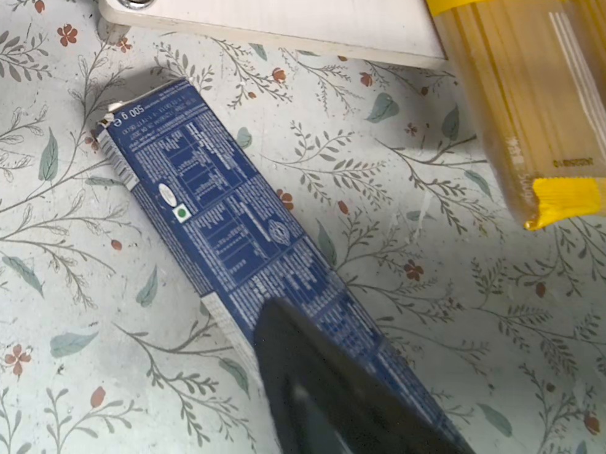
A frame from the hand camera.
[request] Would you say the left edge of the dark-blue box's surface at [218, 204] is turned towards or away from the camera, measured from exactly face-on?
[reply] towards
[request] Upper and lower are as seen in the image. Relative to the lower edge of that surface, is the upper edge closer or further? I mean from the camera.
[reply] further
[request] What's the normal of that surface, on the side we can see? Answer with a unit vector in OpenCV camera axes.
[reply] (0.62, -0.18, -0.77)
